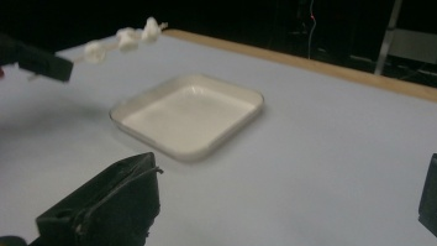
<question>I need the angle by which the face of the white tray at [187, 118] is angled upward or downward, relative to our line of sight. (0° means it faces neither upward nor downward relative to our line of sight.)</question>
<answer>58 degrees upward</answer>
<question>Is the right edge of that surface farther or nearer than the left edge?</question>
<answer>nearer</answer>
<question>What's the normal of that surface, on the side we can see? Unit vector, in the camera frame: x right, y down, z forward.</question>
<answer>x=-0.09, y=-0.83, z=-0.55</answer>
